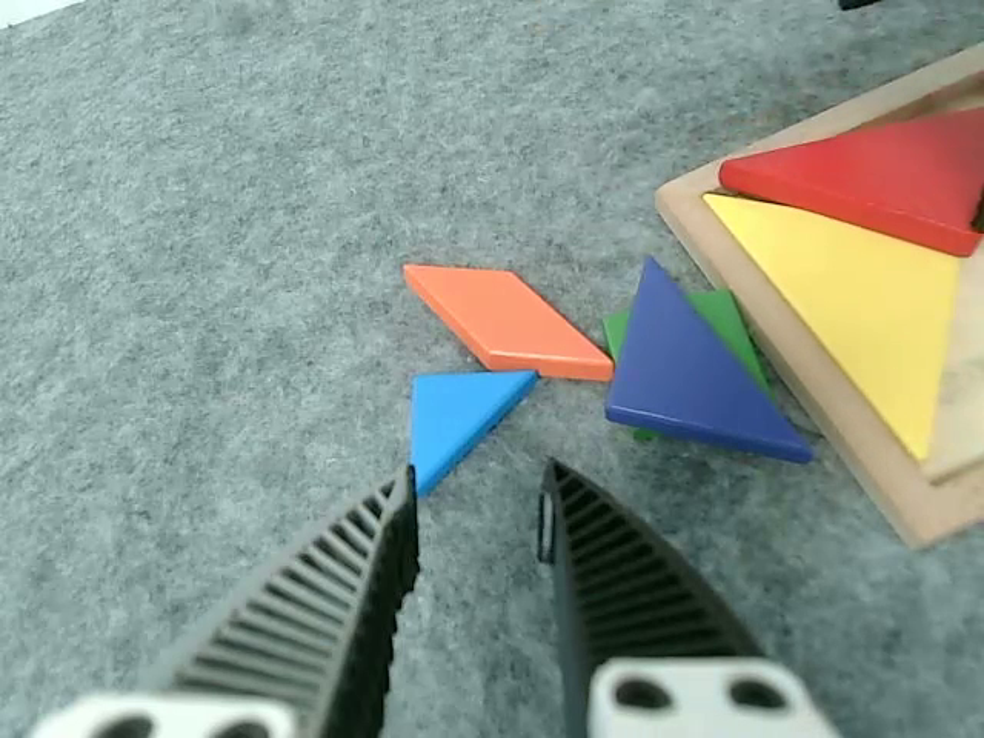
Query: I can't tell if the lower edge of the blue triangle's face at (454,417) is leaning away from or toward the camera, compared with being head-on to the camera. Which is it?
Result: toward
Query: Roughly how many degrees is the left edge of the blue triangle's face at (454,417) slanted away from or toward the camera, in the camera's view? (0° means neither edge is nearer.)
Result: 12 deg away
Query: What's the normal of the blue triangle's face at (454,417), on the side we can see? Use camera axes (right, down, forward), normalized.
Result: x=-0.14, y=-0.49, z=-0.86
